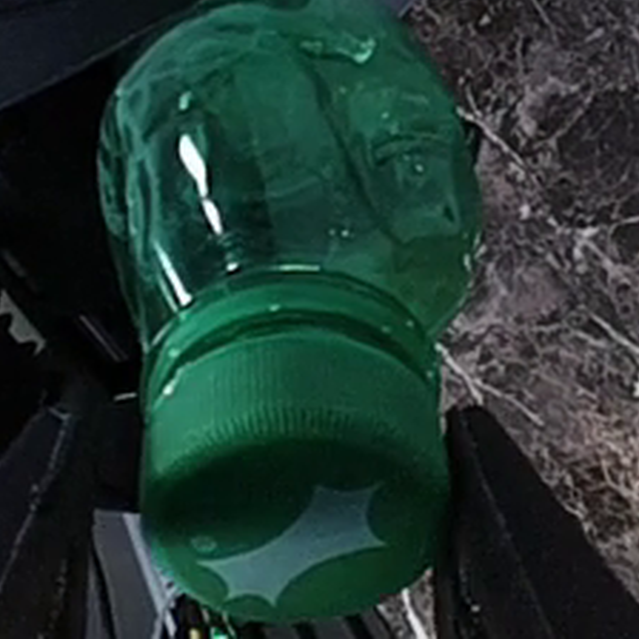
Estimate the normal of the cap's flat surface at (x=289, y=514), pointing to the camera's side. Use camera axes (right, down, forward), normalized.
(-0.08, 0.50, -0.86)
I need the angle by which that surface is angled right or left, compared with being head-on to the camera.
left by 8 degrees
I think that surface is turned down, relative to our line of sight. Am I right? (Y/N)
Y
